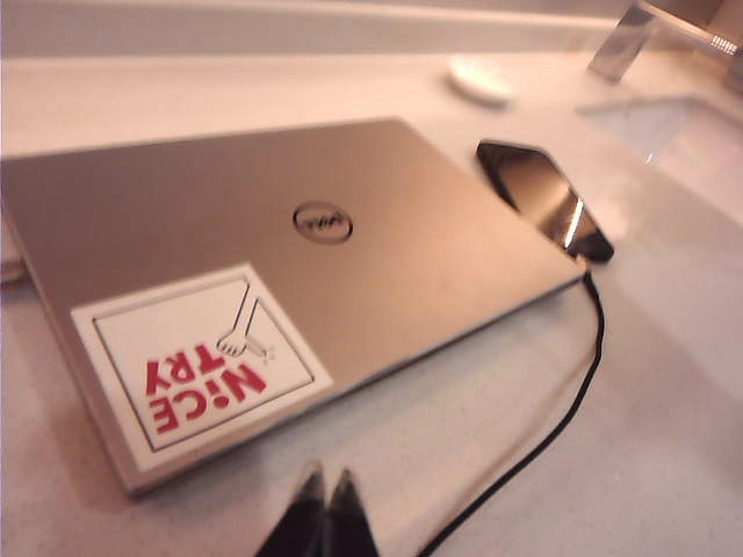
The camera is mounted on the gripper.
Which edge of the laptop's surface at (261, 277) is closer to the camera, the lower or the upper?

lower

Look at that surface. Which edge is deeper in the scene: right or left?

right

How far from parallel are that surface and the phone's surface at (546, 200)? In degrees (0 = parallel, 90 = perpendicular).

1°

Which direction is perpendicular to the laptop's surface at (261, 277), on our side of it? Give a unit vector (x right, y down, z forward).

(0.25, -0.72, -0.65)

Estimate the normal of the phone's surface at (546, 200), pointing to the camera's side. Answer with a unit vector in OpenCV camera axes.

(0.25, -0.71, -0.66)

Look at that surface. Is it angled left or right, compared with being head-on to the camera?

right

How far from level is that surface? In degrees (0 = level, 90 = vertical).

1°

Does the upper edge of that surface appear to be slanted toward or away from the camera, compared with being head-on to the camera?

away

